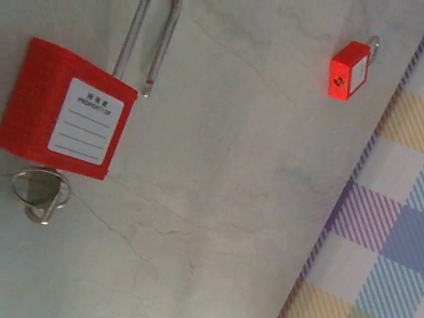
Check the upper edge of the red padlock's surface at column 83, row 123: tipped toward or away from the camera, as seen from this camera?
toward the camera
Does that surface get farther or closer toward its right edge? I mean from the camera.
farther
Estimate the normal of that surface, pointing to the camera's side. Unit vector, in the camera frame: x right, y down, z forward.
x=0.76, y=0.32, z=-0.57
